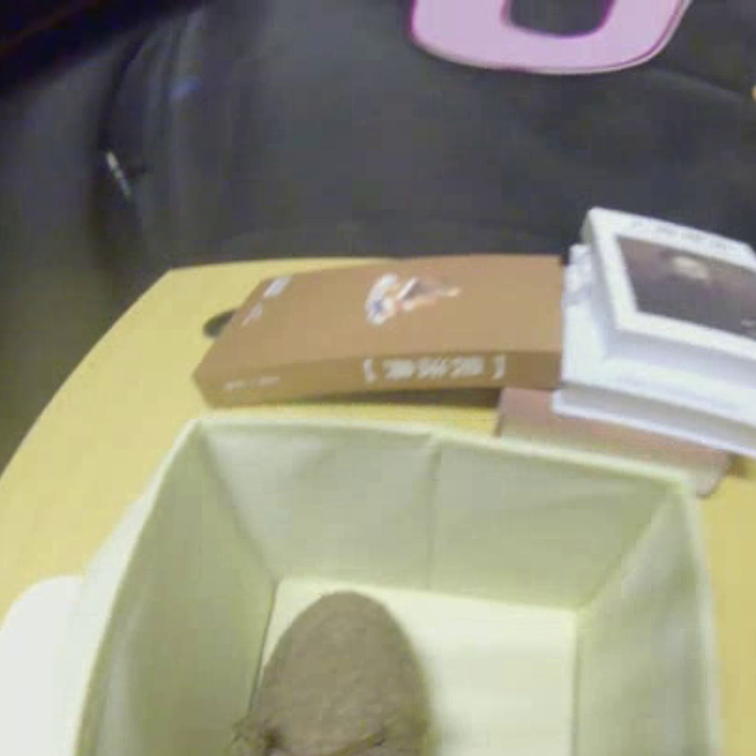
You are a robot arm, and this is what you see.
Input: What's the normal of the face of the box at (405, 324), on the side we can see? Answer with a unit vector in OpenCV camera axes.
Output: [-0.15, -0.78, -0.61]
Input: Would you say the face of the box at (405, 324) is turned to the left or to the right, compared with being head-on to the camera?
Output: Left.
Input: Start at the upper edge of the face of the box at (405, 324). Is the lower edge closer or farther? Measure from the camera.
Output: Closer.
